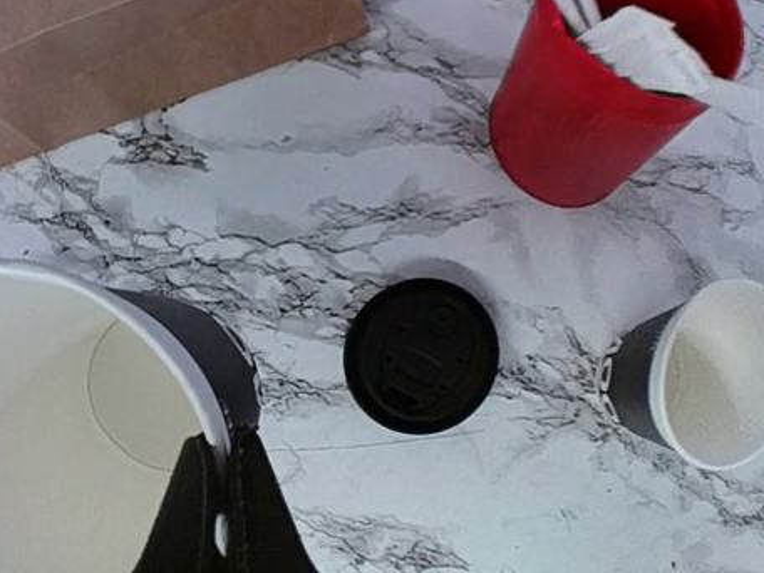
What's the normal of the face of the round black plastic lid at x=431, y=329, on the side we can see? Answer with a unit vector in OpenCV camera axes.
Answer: x=0.06, y=-0.17, z=-0.98
